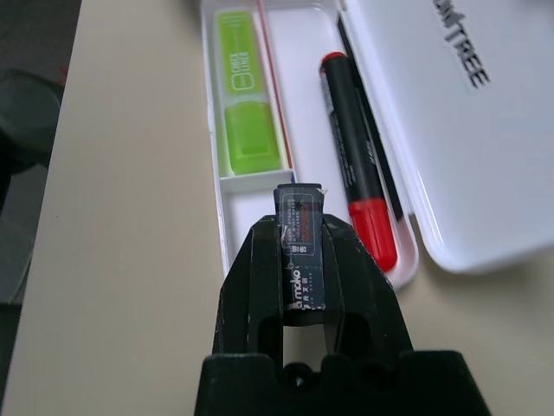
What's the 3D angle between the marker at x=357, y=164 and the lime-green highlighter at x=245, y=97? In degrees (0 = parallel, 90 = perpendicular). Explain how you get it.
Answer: Ends: upper x=328, y=54; lower x=384, y=271
Axis, lower to upper (right, down, forward): x=-0.14, y=-0.92, z=0.37
Other ends: upper x=233, y=11; lower x=255, y=172
Other axis, lower to upper: x=-0.15, y=-0.93, z=0.35
Result: 1 degree
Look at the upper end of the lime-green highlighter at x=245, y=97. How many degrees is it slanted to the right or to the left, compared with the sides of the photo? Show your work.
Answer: Ends: upper x=233, y=11; lower x=255, y=172
Result: 8 degrees left
